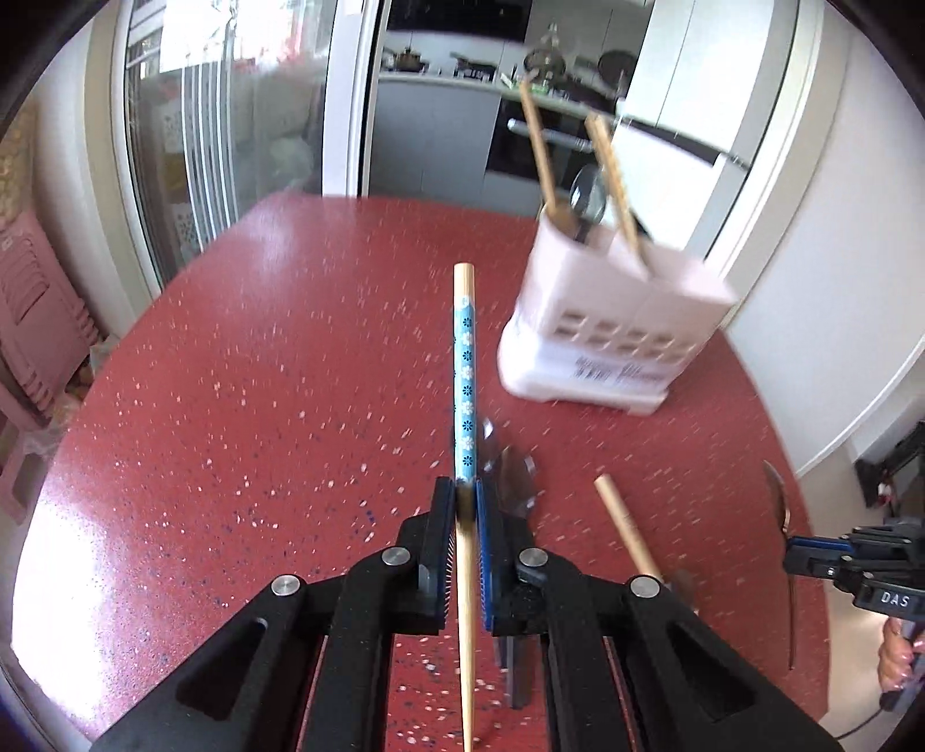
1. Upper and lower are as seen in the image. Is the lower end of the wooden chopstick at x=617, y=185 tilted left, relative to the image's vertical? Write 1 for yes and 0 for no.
0
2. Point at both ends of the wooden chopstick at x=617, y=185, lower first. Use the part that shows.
x=636, y=260 and x=591, y=113
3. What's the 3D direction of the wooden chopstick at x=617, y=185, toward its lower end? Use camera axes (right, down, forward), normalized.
x=0.27, y=0.93, z=0.24
